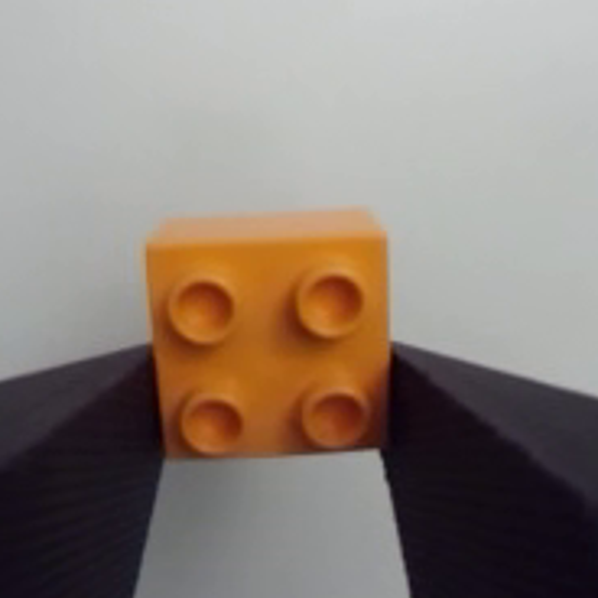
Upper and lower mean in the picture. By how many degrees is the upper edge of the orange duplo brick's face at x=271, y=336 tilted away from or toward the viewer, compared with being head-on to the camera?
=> Toward by 15 degrees.
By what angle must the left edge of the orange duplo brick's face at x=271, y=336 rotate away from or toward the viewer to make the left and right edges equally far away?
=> Turn it away from the viewer by 1 degree.
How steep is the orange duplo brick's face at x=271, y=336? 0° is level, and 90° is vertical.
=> 4 degrees.
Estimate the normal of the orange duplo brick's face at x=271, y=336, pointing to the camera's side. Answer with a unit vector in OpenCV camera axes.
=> [0.05, 0.21, -0.98]
